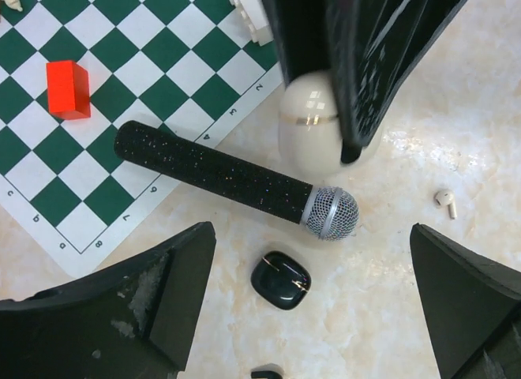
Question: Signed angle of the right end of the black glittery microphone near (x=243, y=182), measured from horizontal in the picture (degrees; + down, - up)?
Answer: 20

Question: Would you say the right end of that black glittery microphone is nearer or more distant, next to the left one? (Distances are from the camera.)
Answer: nearer

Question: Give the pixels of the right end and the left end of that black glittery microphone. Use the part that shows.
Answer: (x=356, y=224) and (x=116, y=134)

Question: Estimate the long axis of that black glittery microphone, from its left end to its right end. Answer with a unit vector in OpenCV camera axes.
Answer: (0.92, 0.34, -0.20)

